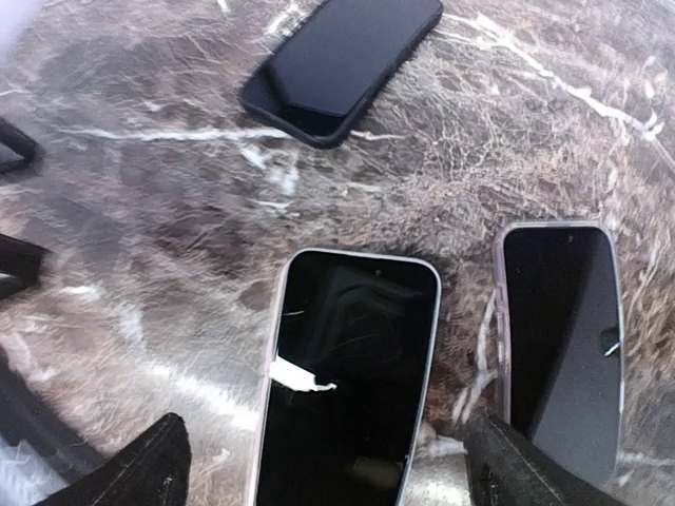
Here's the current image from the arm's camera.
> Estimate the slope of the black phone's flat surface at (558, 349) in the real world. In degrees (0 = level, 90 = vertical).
1°
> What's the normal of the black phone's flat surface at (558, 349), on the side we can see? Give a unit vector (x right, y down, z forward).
(-0.11, -0.21, -0.97)
